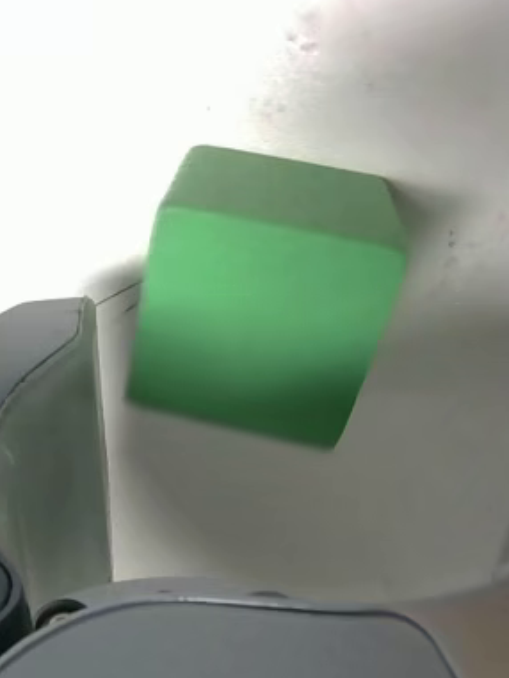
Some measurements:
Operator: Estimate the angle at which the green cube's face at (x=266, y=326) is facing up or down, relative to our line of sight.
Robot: down by 27°
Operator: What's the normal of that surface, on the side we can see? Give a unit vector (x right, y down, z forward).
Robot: x=-0.05, y=0.46, z=-0.88
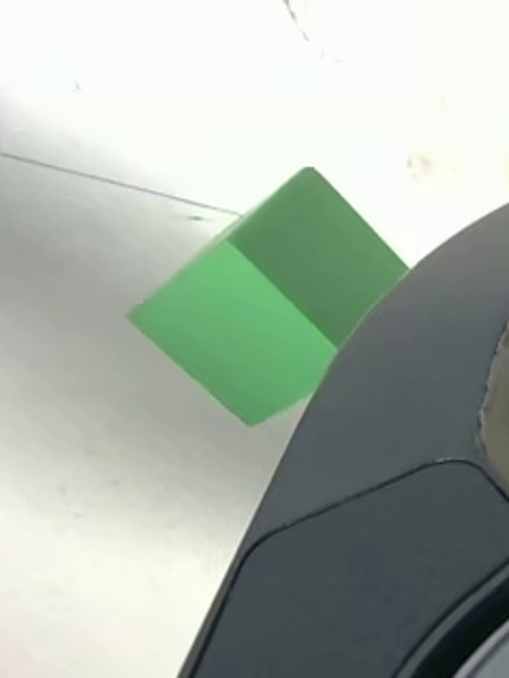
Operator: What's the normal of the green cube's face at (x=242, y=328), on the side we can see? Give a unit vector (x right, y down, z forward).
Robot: x=-0.46, y=0.57, z=-0.68
